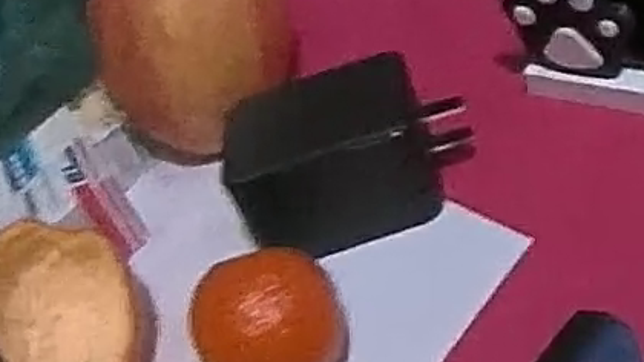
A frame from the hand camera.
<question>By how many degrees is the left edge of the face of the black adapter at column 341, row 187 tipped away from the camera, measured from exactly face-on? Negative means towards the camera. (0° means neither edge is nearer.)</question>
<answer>-3</answer>
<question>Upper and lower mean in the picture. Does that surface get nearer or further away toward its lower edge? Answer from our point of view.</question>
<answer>Further away.</answer>
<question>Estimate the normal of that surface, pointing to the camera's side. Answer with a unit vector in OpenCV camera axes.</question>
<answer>[0.02, 0.63, -0.78]</answer>
